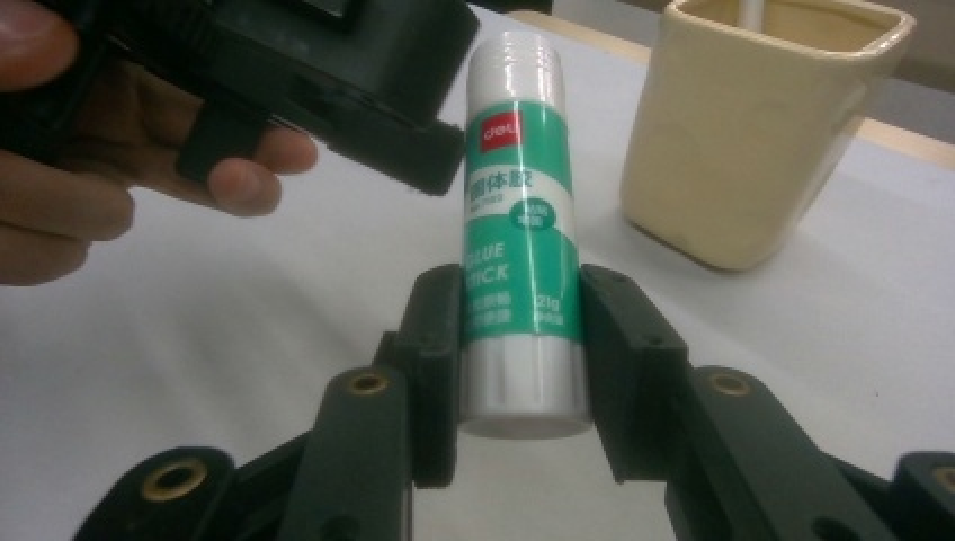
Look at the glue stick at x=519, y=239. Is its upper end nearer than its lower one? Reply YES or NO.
NO
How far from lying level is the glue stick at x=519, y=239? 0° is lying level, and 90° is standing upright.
19 deg
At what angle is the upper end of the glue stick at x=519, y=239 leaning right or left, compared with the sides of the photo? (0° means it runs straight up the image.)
1 deg left
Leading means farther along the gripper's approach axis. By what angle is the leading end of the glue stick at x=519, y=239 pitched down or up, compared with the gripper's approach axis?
46 deg up
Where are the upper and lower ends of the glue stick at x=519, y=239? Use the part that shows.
x=514, y=32 and x=524, y=438
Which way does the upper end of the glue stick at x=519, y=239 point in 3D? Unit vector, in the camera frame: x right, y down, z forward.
x=0.02, y=-0.89, z=0.45
